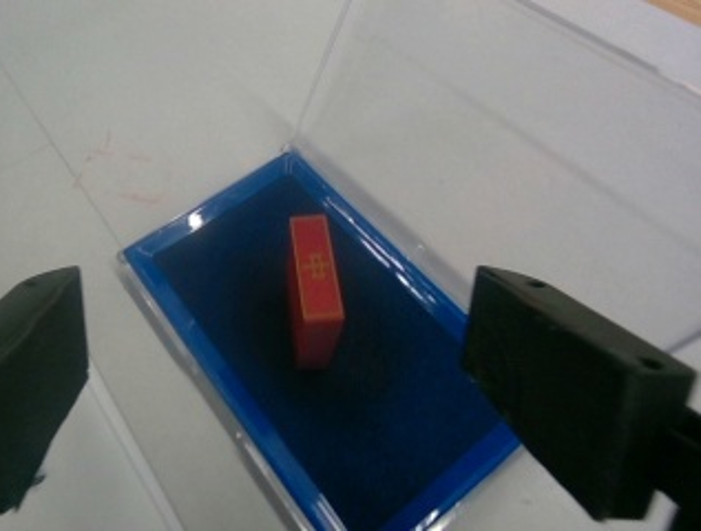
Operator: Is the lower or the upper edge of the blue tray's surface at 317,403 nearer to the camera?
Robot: the lower edge
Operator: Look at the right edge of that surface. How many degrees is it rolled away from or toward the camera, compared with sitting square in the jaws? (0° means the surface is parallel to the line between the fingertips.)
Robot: toward the camera by 5 degrees
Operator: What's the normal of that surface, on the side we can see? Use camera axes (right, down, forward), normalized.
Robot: (0.14, -0.48, -0.86)
